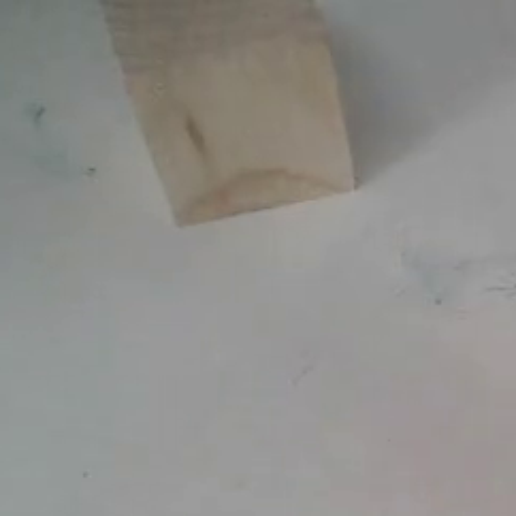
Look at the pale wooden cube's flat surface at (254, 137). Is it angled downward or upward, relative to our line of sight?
down
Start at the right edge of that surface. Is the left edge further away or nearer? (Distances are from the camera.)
nearer
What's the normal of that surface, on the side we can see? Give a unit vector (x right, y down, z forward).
[0.30, 0.70, -0.65]
